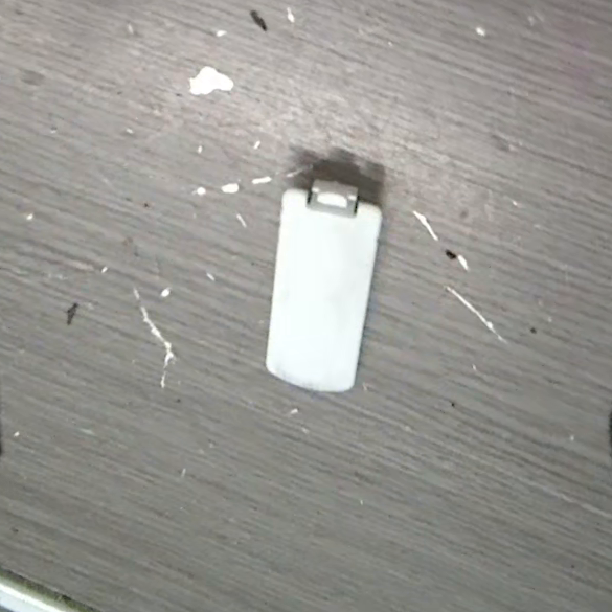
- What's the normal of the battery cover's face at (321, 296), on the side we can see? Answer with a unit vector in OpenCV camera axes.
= (-0.15, 0.68, -0.71)
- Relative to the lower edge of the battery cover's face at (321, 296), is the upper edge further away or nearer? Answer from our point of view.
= nearer
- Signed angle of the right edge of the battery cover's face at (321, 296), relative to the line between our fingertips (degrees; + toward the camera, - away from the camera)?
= 9
